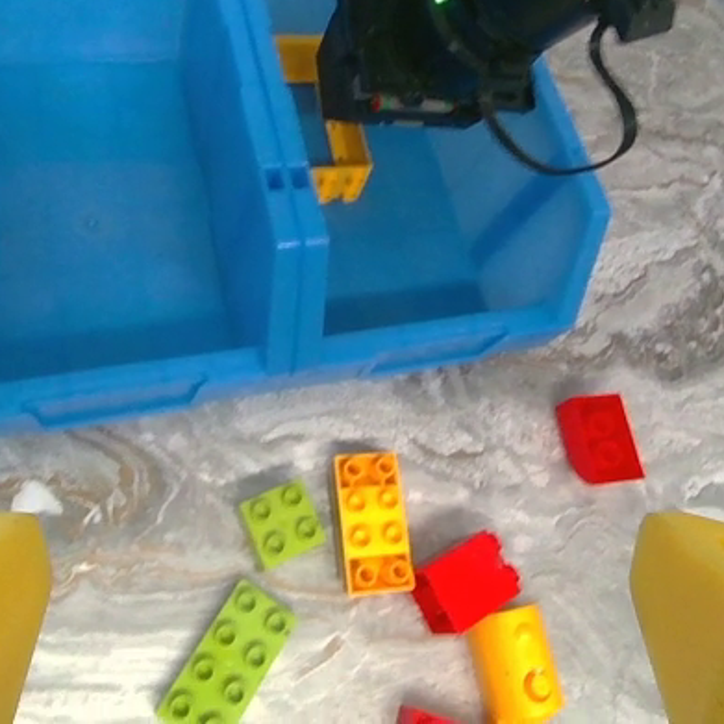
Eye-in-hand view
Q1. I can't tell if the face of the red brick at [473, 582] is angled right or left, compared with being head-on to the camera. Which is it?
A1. Right.

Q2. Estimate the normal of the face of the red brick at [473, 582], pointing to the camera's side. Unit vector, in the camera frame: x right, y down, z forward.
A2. [0.27, -0.32, -0.91]

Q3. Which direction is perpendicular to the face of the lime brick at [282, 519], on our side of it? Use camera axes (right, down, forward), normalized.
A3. [0.29, -0.32, -0.90]

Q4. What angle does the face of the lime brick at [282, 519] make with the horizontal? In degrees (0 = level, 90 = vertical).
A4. 0°.

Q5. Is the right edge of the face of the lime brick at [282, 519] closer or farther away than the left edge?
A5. Farther away.

